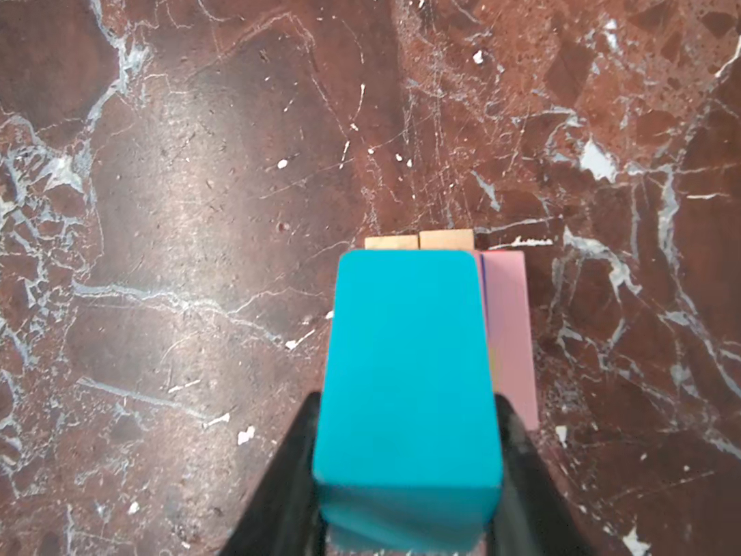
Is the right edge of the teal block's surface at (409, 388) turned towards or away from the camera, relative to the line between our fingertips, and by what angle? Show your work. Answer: Normal (right, down, forward): x=-0.04, y=-0.61, z=-0.79
Line between the fingertips: x=1.00, y=0.00, z=-0.06
Result: 0°.
